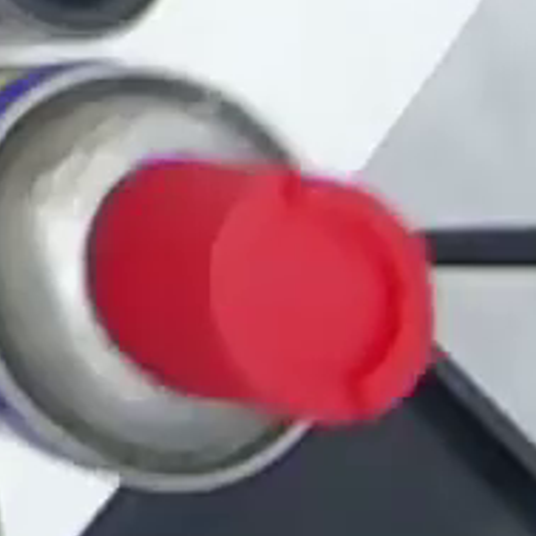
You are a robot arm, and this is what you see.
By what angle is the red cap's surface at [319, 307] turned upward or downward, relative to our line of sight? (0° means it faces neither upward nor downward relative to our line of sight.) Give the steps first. Normal (right, down, forward): (0.52, 0.14, -0.84)
Result: Down by 11°.
